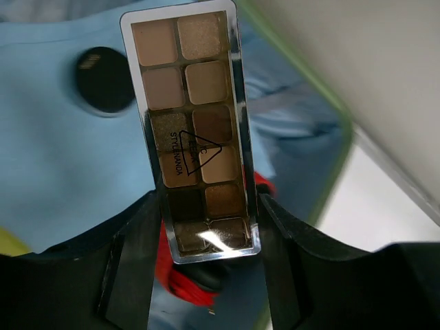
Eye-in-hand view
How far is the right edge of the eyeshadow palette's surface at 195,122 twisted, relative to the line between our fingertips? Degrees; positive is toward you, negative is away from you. -2
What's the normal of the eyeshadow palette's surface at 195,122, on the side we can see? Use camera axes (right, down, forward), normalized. [0.02, 0.27, -0.96]
